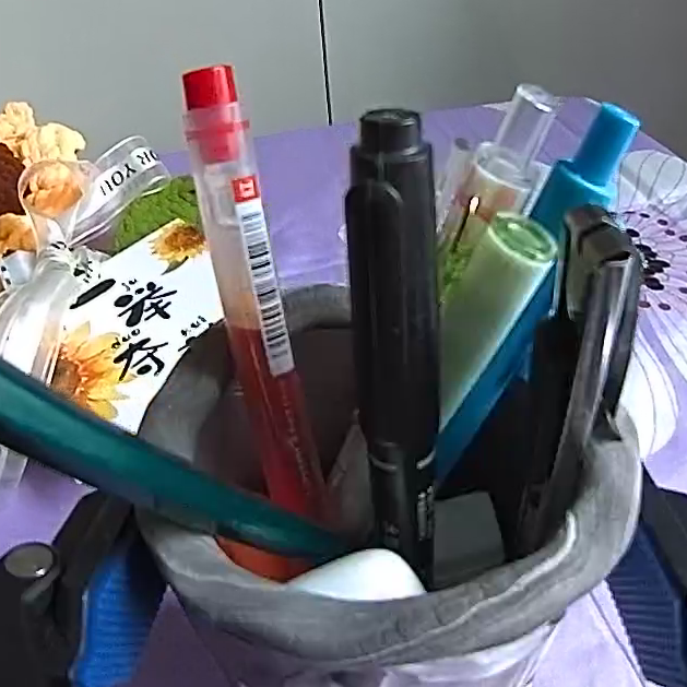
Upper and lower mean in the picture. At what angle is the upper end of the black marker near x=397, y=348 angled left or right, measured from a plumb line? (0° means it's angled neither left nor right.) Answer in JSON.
{"direction": "none", "degrees": 0}

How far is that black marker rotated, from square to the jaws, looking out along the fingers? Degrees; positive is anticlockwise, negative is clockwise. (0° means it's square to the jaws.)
2

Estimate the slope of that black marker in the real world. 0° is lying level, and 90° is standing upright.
79 degrees

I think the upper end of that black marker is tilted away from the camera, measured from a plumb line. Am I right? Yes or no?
yes

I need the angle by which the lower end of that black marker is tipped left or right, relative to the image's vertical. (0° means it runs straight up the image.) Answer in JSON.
{"direction": "right", "degrees": 2}

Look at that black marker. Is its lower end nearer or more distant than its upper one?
more distant

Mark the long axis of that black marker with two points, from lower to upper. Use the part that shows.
x=406, y=586 and x=388, y=109

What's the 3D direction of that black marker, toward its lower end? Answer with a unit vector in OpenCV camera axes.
(0.07, 0.87, 0.49)

